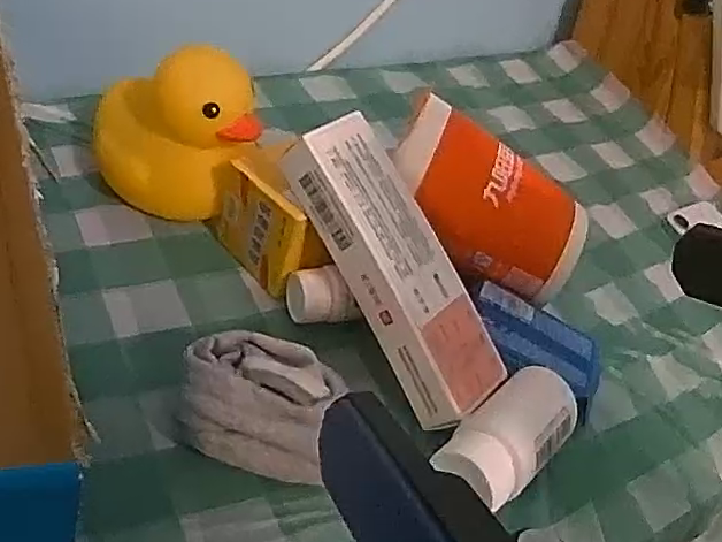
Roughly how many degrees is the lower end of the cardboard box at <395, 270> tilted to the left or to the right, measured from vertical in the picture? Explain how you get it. Ends: lower <467, 416>; upper <313, 129>
Result: 28° right
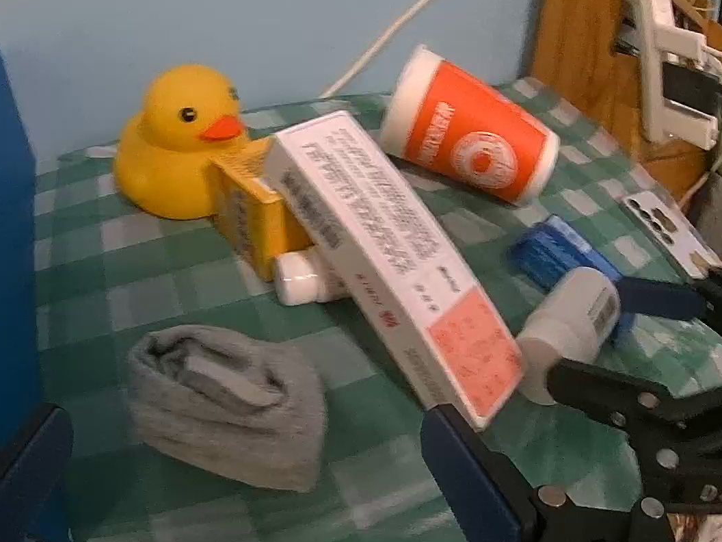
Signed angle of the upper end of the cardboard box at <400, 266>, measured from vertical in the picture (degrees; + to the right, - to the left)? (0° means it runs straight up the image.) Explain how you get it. Ends: upper <291, 122>; lower <494, 420>
Result: -34
